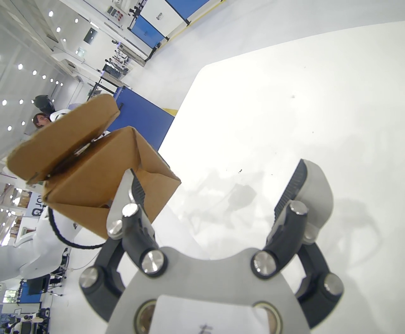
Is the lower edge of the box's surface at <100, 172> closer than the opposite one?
No.

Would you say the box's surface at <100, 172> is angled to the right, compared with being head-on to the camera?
Yes.

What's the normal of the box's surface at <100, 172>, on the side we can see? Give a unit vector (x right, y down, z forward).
[0.81, 0.23, -0.53]

